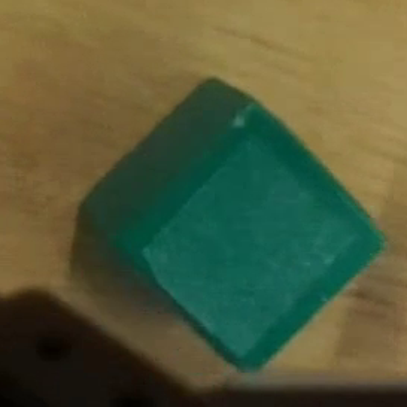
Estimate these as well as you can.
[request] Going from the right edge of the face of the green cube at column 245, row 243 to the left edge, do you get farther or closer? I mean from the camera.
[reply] Closer
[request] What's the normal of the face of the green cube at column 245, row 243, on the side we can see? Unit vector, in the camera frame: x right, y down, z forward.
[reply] (0.29, 0.20, -0.94)
